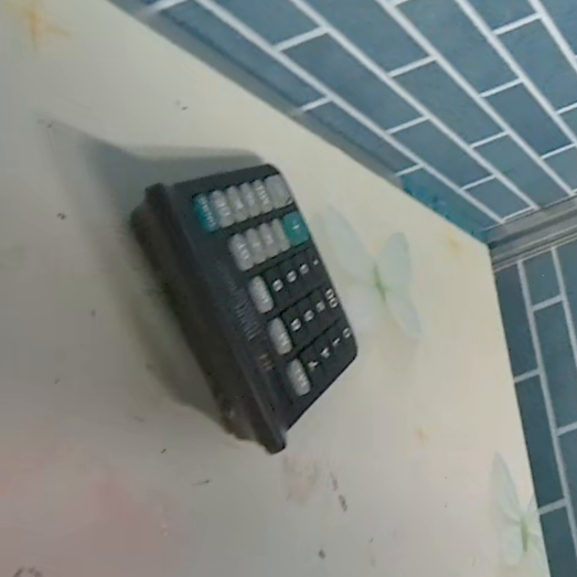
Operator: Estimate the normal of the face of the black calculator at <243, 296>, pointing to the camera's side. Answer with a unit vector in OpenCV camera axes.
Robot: (0.83, -0.34, -0.45)
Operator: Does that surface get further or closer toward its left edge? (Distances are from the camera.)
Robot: Closer.
